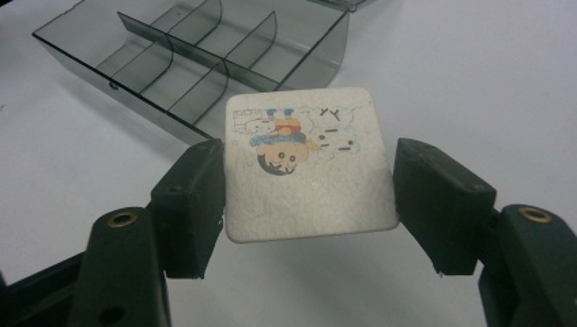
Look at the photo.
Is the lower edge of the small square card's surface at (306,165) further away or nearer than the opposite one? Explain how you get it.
Normal (right, down, forward): [-0.03, -0.28, -0.96]
Result: nearer
